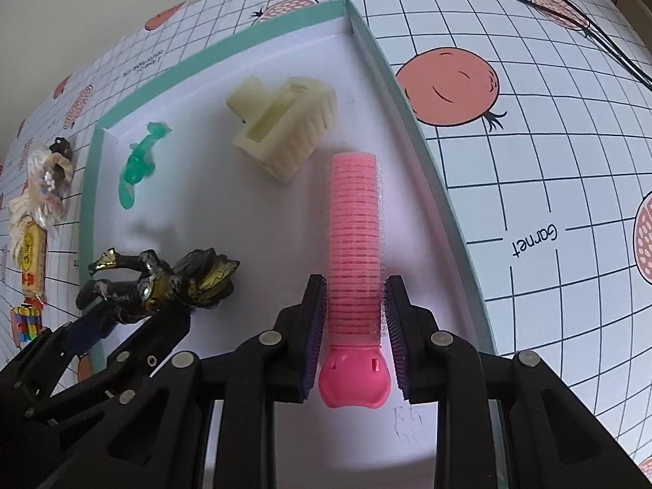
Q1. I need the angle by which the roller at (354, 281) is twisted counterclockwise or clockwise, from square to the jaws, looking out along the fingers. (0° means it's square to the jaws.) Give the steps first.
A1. Ends: upper (352, 152); lower (355, 409)
Axis, lower to upper (right, down, forward): [0.01, -0.98, 0.19]
Fingers: [0.08, -0.38, 0.92]
Result: CCW by 1°

